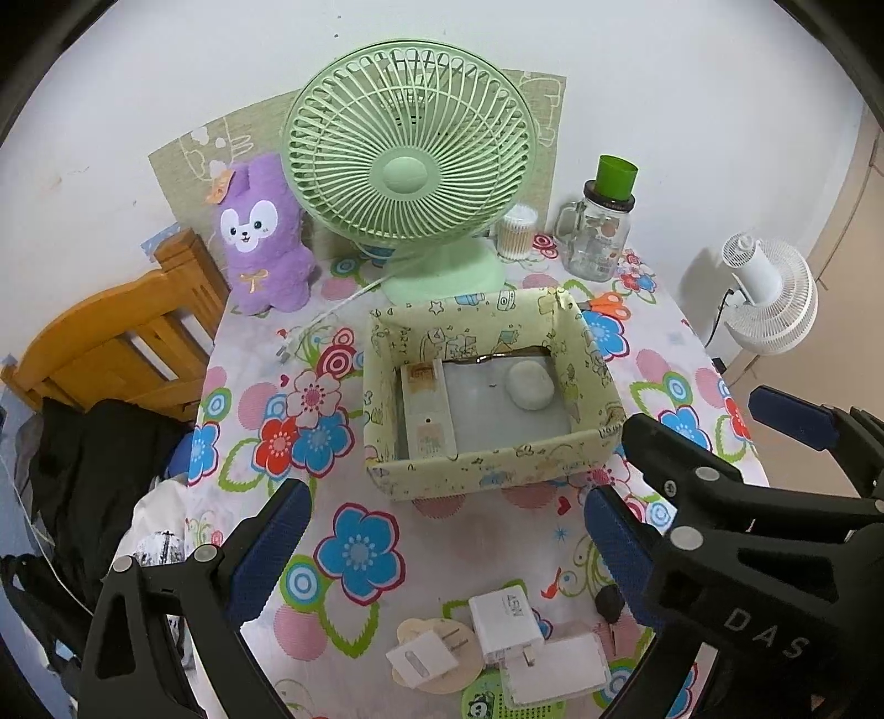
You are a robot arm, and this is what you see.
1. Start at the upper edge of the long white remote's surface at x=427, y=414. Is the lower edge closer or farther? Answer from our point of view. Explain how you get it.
Normal (right, down, forward): (-0.06, -0.58, -0.81)
Result: closer
